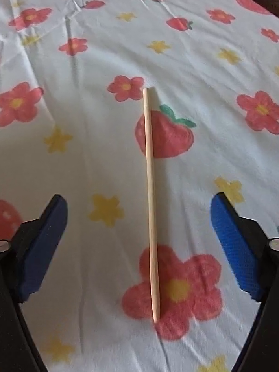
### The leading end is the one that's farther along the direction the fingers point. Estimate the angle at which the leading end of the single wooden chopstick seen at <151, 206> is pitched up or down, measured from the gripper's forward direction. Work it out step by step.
Ends: upper <145, 87>; lower <155, 324>
Axis, lower to upper (right, down, forward): (-0.02, -0.94, 0.35)
Fingers: (-0.01, -0.46, 0.89)
Result: 42 degrees up

